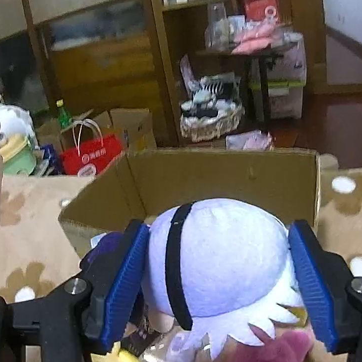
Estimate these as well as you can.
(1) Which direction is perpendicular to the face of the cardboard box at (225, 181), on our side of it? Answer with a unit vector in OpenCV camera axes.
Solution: x=-0.39, y=0.53, z=-0.76
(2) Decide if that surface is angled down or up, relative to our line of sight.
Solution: Down.
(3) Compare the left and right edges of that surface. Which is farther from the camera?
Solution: Left.
